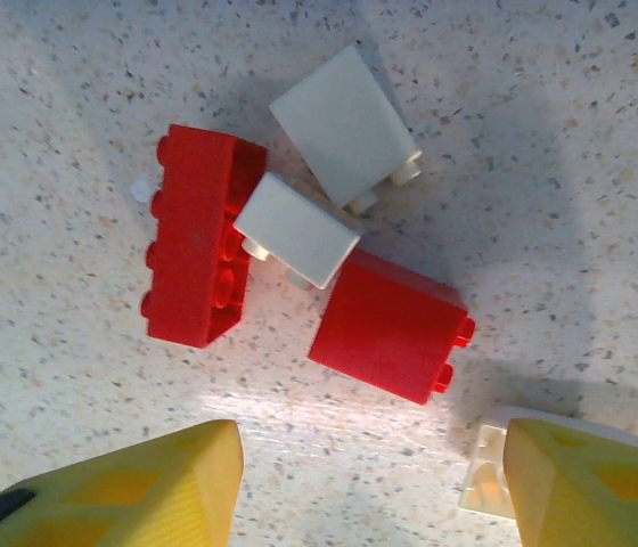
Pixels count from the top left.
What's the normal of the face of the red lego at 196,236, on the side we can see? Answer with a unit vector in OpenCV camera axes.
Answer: [-0.21, 0.16, -0.96]
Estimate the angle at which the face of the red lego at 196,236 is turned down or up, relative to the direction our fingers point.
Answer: up by 16 degrees
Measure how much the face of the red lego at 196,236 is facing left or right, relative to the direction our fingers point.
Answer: left by 6 degrees
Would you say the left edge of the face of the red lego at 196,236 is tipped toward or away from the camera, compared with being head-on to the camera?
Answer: away from the camera
